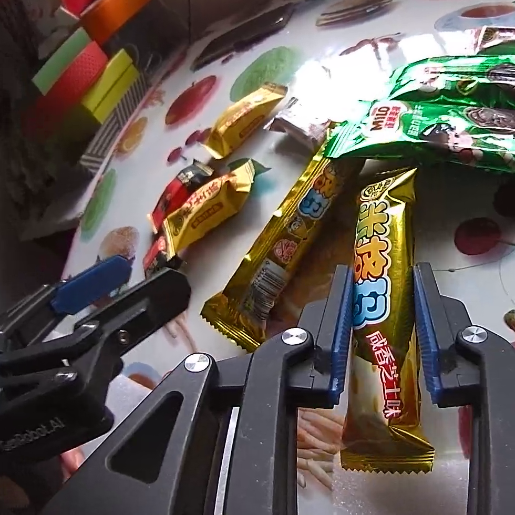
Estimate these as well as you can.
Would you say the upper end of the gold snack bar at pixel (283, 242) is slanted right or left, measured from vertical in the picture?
right

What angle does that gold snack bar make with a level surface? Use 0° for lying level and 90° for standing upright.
6°

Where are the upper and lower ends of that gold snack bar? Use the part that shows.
(342, 147) and (229, 339)

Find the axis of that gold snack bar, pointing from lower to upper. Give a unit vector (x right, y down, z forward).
x=0.51, y=-0.85, z=-0.08

